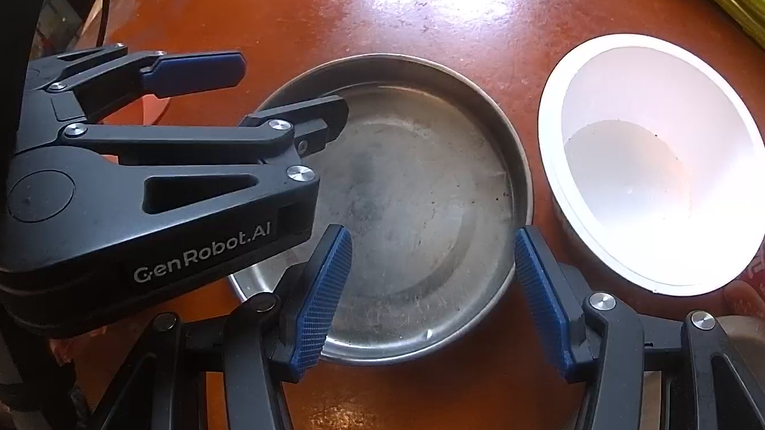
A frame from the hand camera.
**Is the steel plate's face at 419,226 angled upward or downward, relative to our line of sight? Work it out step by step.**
Normal (right, down, forward): (-0.21, -0.26, -0.94)
Result: Up.

